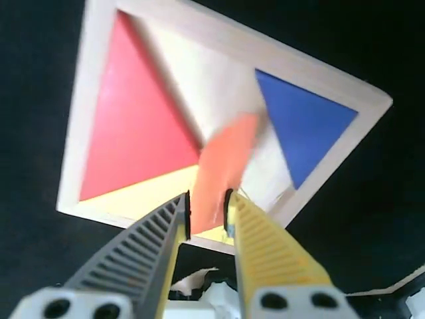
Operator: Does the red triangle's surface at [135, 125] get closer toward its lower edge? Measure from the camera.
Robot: No.
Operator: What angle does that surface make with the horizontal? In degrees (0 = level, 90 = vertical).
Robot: 1°.
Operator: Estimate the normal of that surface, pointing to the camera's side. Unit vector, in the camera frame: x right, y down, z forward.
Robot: x=-0.02, y=0.64, z=-0.77
